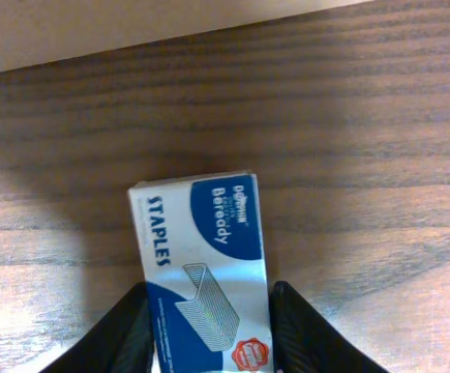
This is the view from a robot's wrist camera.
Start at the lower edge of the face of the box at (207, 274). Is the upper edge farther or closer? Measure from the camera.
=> closer
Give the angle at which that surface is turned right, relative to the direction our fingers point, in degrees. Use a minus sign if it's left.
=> 0
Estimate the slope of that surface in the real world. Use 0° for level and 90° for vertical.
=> 1 degree
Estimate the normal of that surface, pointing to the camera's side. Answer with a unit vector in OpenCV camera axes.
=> [0.04, 0.14, -0.99]
